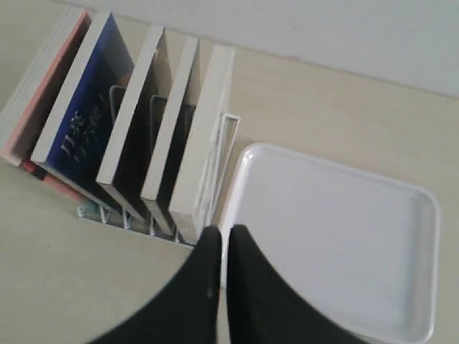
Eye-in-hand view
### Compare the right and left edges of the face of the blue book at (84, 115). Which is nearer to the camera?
Left

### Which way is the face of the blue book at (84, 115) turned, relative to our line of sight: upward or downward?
Down

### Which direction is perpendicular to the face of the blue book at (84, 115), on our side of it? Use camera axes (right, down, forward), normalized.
(0.98, 0.18, -0.12)

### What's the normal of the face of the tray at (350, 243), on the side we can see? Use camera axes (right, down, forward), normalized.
(0.02, -0.33, -0.94)

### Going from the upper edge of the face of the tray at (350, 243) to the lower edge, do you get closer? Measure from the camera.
Yes

